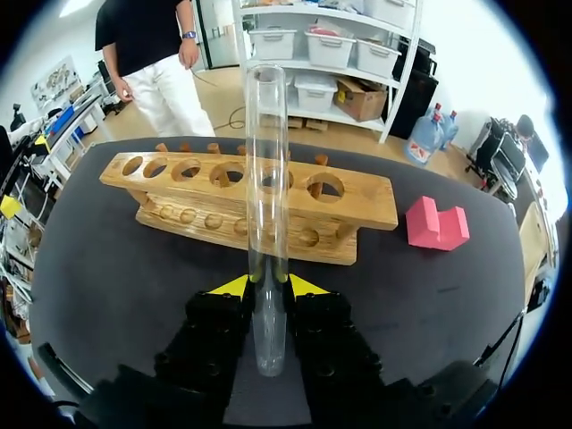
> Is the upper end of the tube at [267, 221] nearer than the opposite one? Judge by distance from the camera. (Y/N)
Y
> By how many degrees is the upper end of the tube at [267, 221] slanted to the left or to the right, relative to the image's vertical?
0 degrees
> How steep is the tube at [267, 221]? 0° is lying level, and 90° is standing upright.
35 degrees
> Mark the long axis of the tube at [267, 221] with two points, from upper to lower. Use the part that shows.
[268, 64] and [269, 376]
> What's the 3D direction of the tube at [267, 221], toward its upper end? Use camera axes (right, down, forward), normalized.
[0.01, -0.99, -0.11]
